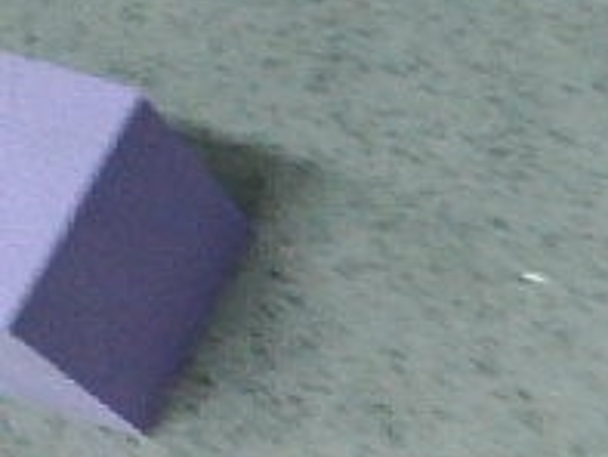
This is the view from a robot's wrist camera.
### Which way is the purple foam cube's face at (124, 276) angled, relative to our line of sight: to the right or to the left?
Right

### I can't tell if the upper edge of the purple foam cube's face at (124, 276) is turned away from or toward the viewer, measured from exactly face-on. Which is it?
Toward

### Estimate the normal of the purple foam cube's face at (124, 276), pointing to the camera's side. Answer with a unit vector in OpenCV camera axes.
[0.85, 0.25, -0.47]

